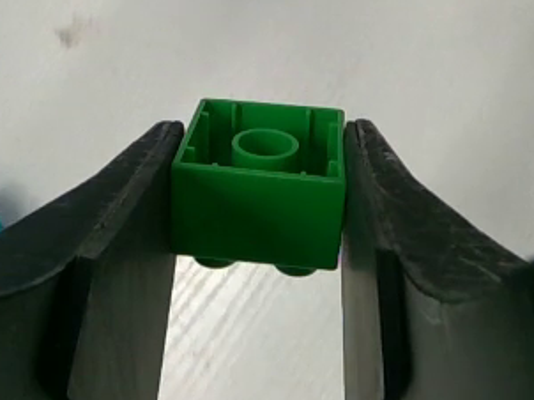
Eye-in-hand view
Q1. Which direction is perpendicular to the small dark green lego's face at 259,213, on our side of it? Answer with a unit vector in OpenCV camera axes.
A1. x=-0.07, y=0.51, z=-0.86

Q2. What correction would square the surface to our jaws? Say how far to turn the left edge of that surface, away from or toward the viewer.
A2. Turn it toward the viewer by 3°.

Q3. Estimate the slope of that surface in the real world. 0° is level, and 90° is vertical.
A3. 32°.

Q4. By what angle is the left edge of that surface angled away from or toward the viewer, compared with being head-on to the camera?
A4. Away by 5°.

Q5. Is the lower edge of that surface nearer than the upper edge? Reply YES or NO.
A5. NO

